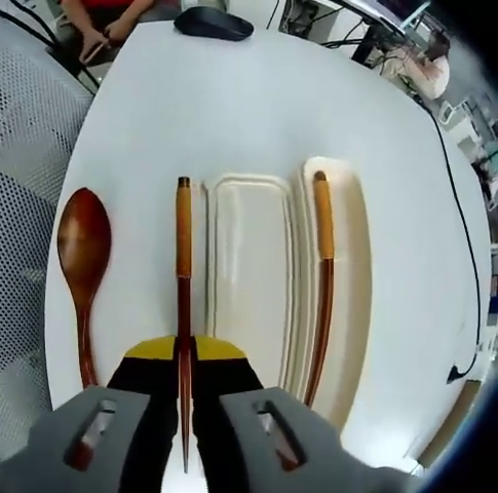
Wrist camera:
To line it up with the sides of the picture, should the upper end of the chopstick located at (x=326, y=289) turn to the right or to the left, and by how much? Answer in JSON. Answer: {"turn": "left", "degrees": 3}
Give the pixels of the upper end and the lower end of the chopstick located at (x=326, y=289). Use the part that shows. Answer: (x=317, y=171) and (x=306, y=405)
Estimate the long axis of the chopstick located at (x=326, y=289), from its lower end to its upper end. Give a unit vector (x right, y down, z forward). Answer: (0.01, -0.99, 0.17)
